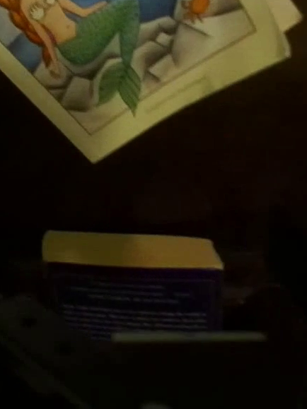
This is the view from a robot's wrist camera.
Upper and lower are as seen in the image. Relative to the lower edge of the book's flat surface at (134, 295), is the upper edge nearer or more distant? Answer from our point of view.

nearer

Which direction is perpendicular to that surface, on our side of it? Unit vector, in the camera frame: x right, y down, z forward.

[-0.05, 0.54, -0.84]

